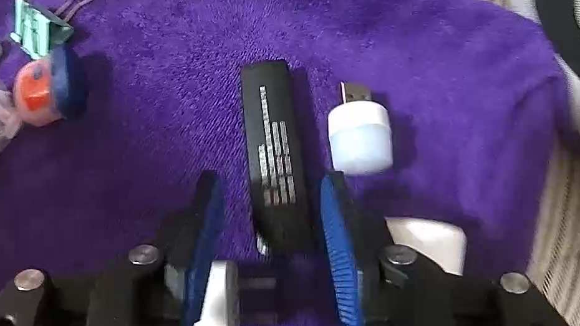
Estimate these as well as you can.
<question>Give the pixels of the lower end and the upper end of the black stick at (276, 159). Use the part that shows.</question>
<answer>(292, 257) and (259, 61)</answer>
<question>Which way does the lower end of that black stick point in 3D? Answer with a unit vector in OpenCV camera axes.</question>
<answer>[0.17, 0.95, -0.28]</answer>
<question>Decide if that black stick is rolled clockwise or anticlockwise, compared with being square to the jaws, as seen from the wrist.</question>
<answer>anticlockwise</answer>
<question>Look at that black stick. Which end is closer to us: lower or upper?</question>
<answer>the lower end</answer>
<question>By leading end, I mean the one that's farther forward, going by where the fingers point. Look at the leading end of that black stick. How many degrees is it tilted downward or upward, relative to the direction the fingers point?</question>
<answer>upward by 47°</answer>
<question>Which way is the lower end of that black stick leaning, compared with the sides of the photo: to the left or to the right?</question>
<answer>to the right</answer>
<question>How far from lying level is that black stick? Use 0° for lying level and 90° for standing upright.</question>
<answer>0°</answer>
